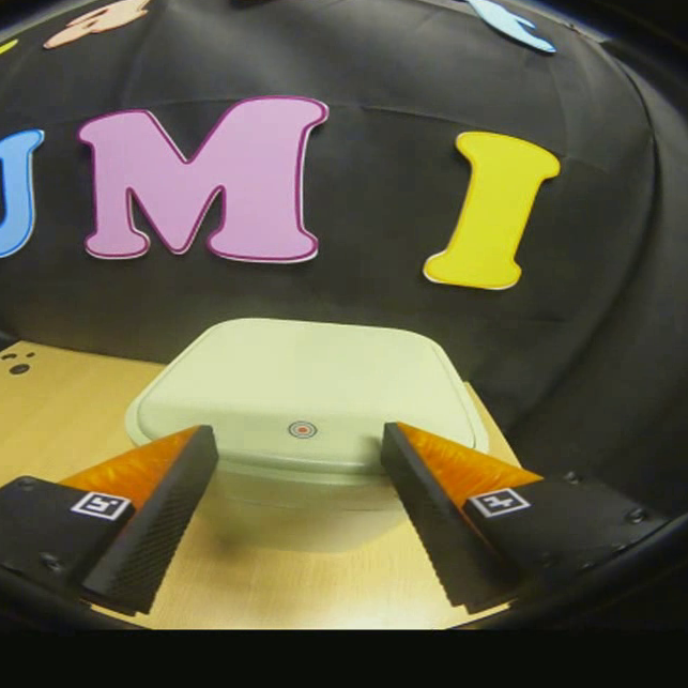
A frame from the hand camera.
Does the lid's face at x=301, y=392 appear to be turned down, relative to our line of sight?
no
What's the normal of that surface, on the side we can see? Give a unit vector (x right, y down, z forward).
(0.10, -0.88, -0.46)
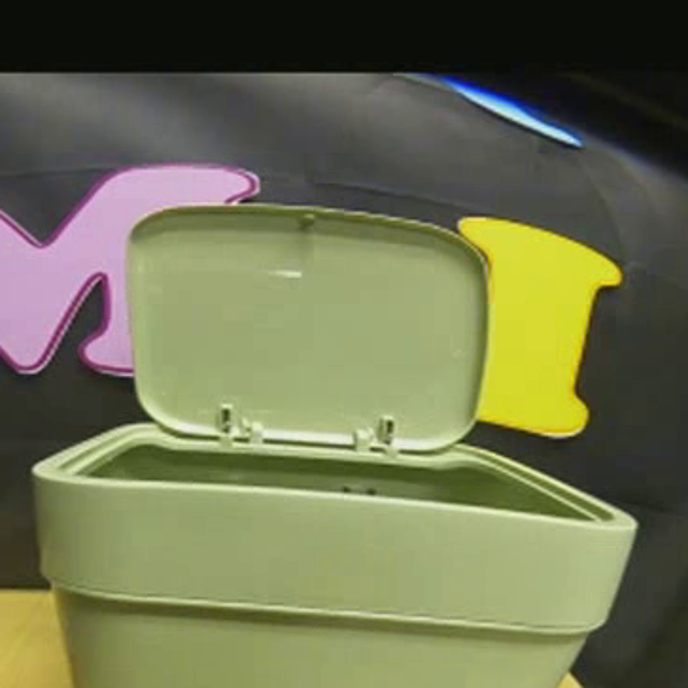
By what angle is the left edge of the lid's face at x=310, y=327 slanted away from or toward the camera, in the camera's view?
toward by 7 degrees
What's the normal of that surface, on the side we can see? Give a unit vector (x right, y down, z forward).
(0.17, 0.04, -0.98)
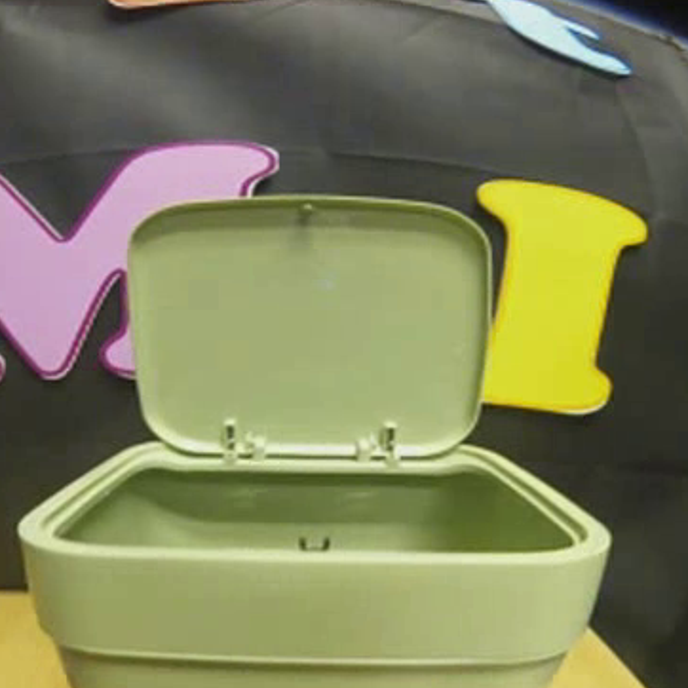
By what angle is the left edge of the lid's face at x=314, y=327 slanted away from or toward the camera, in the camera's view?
toward by 3 degrees
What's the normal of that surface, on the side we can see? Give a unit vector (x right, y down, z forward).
(0.10, 0.09, -0.99)
